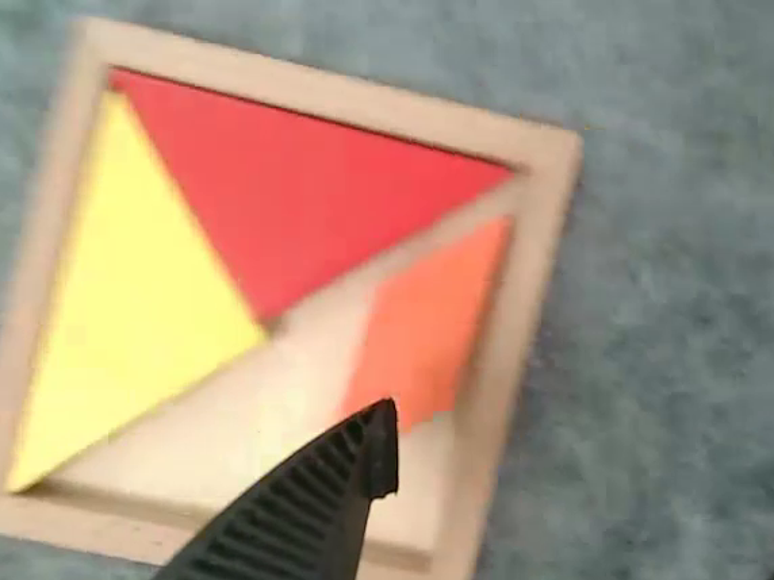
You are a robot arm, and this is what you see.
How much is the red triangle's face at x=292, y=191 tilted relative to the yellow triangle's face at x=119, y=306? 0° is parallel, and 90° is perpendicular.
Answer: 1°.
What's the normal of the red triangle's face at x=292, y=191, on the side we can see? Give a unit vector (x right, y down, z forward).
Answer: (-0.03, 0.00, -1.00)
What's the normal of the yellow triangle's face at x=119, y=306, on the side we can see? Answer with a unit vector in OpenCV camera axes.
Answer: (-0.03, 0.00, -1.00)
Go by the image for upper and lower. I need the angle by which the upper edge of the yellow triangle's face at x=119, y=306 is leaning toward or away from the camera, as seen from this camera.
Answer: Toward the camera by 2°.
